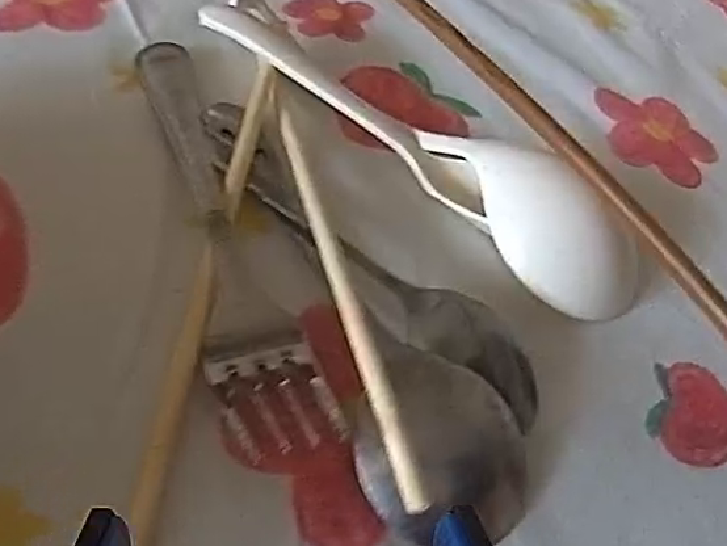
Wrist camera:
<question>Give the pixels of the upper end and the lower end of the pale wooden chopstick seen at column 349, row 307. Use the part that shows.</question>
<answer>column 275, row 101 and column 420, row 514</answer>
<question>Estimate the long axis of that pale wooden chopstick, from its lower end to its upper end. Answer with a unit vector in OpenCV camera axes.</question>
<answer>x=-0.27, y=-0.70, z=0.66</answer>
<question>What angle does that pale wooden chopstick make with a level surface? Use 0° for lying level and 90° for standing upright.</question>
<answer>7 degrees</answer>
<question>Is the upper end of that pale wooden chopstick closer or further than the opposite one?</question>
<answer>further</answer>
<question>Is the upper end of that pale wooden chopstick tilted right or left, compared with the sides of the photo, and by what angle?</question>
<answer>left by 19 degrees</answer>
